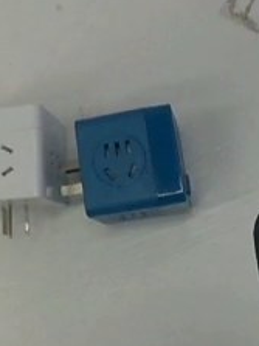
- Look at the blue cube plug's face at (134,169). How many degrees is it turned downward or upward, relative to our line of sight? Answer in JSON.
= {"direction": "up", "degrees": 6}
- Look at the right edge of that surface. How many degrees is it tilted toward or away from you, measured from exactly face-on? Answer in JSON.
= {"direction": "toward", "degrees": 8}
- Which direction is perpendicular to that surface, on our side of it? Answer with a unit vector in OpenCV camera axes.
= (-0.14, -0.10, -0.98)
